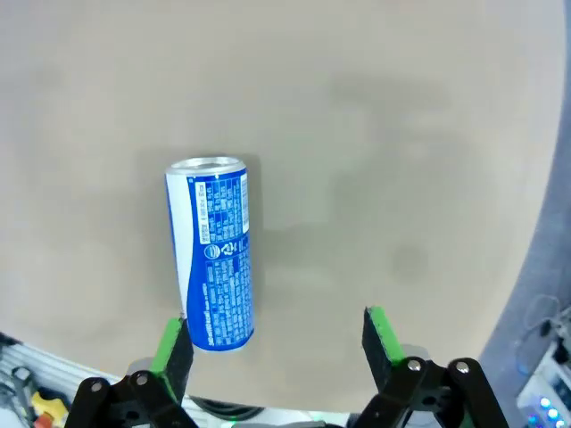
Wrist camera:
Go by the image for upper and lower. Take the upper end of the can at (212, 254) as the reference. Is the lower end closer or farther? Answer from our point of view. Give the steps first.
Ends: lower (224, 350); upper (204, 157)
Axis, upper to lower (right, down, forward): x=0.01, y=0.95, z=0.31
Result: Farther
